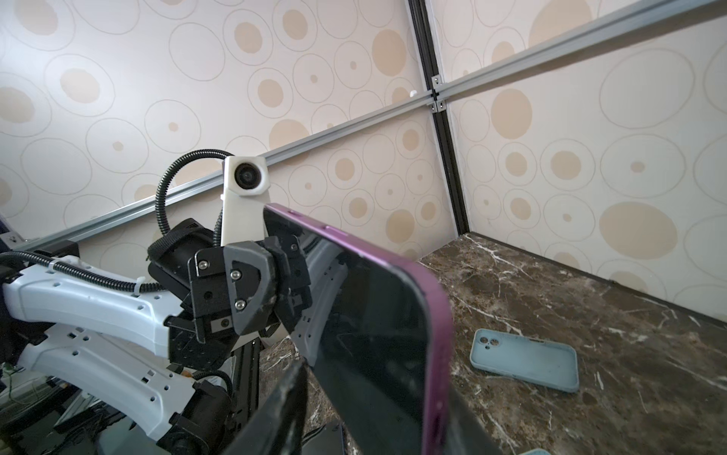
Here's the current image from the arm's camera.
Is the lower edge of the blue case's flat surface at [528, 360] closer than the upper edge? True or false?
True
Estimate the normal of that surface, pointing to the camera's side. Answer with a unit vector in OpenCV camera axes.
x=-0.33, y=-0.88, z=-0.35
